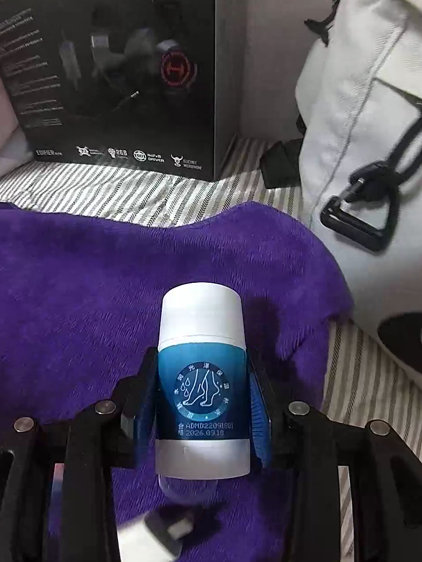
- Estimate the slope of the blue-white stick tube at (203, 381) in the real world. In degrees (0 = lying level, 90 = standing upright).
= 3 degrees
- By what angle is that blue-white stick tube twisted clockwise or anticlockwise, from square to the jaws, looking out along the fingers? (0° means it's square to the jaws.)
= anticlockwise by 2 degrees
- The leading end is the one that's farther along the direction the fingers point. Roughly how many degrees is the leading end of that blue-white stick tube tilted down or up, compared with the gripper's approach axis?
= up by 48 degrees
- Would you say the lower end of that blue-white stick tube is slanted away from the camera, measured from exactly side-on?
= no
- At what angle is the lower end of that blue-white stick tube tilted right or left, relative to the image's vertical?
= right by 1 degree
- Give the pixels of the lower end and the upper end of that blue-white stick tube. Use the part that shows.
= (205, 479) and (200, 282)
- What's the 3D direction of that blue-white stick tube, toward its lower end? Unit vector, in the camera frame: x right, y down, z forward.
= x=0.04, y=0.88, z=-0.48
